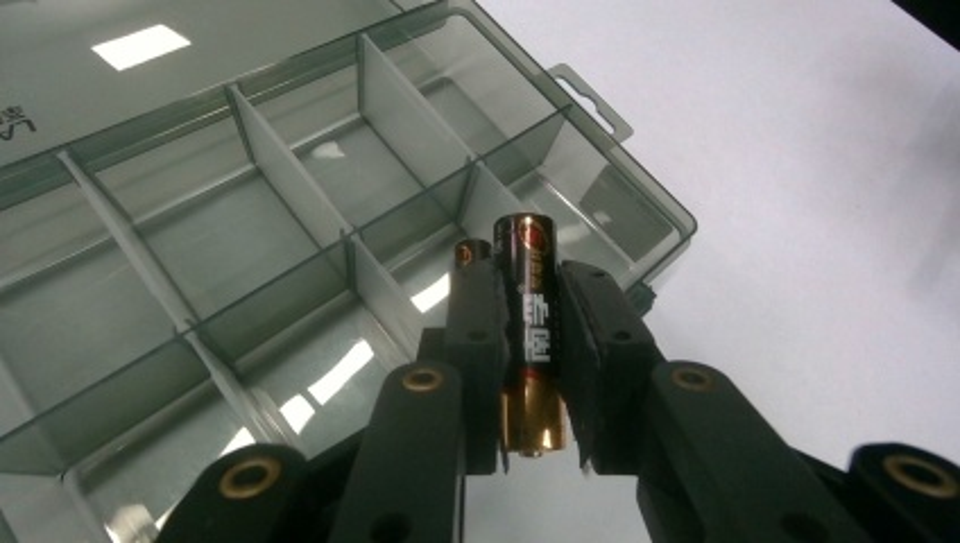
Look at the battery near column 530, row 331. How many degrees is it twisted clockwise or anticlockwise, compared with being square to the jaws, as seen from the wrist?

0°

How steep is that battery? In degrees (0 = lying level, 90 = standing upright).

3°

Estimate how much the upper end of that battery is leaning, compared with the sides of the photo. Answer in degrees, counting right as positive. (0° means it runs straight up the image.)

-2

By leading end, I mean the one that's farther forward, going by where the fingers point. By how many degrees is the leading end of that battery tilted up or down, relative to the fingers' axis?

52° up

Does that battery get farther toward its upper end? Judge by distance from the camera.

yes

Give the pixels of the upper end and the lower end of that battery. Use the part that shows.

column 526, row 213 and column 533, row 455

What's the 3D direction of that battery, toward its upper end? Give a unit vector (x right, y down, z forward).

[0.00, -0.93, 0.36]

